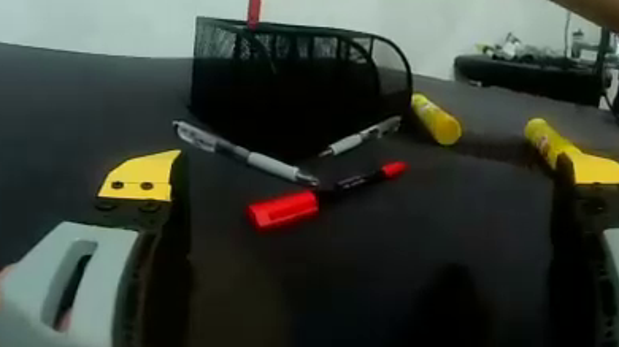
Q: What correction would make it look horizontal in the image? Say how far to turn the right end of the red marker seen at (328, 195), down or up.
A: Turn it down by 20 degrees.
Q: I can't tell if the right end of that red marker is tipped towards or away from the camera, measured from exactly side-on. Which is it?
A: Away.
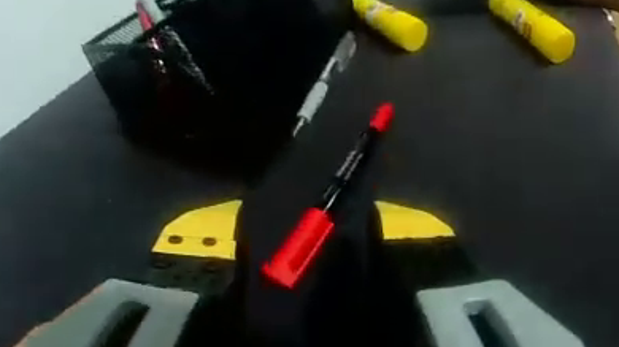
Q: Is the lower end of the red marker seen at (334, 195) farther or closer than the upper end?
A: Closer.
